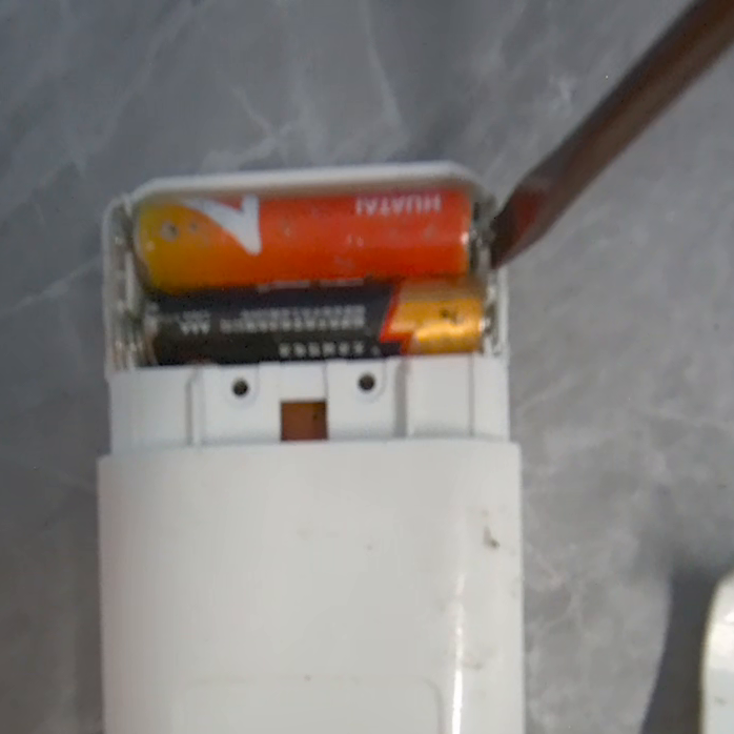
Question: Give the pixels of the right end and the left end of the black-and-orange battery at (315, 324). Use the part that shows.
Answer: (486, 312) and (144, 336)

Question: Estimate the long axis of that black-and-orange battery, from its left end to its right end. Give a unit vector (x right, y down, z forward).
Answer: x=1.00, y=-0.05, z=0.02

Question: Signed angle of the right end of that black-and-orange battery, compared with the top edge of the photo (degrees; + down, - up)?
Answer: -4

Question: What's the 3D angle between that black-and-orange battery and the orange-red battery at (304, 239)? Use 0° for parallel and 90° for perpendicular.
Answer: 1°

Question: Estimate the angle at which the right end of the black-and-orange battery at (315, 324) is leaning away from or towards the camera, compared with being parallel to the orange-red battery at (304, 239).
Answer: away by 1°

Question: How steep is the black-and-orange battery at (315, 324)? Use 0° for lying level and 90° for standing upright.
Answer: 6°

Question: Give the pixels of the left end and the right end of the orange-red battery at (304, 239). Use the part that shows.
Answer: (135, 250) and (473, 228)

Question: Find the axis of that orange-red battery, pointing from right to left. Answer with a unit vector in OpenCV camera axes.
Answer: x=-1.00, y=0.04, z=0.00

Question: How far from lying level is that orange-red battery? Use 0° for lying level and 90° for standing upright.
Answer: 5°

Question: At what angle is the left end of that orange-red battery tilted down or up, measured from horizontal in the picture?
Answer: down by 4°

